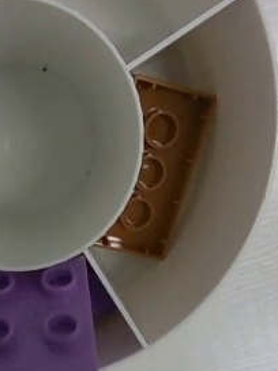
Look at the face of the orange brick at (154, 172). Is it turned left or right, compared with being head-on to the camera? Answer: Right
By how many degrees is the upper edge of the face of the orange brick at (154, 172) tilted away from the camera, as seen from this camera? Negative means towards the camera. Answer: -9
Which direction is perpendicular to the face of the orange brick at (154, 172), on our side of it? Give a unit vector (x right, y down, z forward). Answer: [0.21, 0.18, -0.96]
